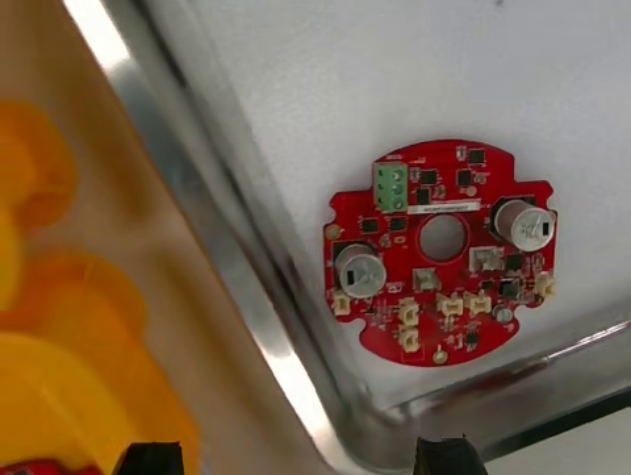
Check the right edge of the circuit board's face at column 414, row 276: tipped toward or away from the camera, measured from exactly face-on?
away

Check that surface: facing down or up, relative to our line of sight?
down

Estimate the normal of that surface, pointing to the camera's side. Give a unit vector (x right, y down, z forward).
[0.10, 0.25, -0.96]

